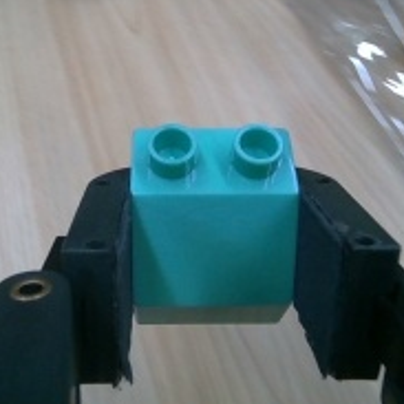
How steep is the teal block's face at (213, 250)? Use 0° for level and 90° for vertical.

46°

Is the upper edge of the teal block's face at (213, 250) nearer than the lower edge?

yes

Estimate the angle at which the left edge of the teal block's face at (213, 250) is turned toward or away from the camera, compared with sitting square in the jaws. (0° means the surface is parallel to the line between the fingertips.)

away by 1°

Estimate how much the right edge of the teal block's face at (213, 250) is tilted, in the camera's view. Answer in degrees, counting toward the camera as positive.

-5

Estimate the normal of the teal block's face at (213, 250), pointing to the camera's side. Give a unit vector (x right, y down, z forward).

[0.06, 0.24, -0.97]

